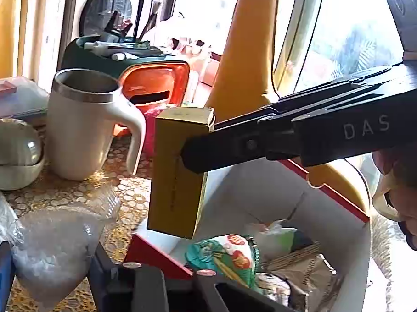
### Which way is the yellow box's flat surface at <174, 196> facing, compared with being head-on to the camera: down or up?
down

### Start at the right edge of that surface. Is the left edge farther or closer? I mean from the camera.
farther

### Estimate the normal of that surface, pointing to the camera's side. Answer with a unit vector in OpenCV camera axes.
(-0.08, 0.33, -0.94)

